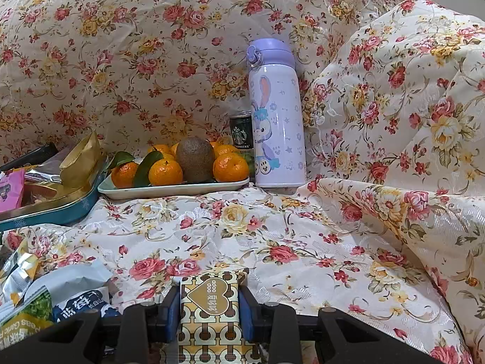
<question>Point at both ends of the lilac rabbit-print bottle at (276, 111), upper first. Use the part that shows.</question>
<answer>(267, 38) and (281, 187)</answer>
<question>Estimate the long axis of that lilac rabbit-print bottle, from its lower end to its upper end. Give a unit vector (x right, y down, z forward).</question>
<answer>(-0.04, -1.00, -0.02)</answer>
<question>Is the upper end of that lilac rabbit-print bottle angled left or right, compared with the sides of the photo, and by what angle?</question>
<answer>Left by 5 deg</answer>
